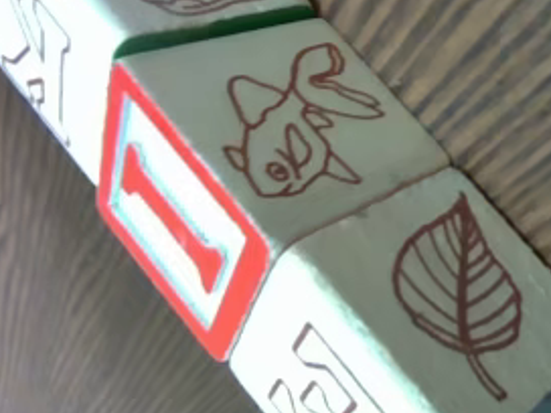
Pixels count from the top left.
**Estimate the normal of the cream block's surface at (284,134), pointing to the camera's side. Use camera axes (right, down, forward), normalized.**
(0.14, -0.54, -0.83)

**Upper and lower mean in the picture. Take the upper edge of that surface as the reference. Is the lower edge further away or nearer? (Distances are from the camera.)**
Nearer.

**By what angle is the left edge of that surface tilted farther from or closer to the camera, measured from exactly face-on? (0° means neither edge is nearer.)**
12° closer to the camera.

